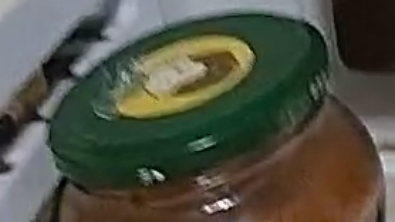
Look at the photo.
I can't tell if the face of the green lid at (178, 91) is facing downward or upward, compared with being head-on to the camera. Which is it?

upward

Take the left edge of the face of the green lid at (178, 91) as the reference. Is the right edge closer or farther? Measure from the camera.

closer

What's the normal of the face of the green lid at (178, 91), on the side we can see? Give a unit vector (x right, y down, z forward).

[-0.25, -0.85, -0.47]

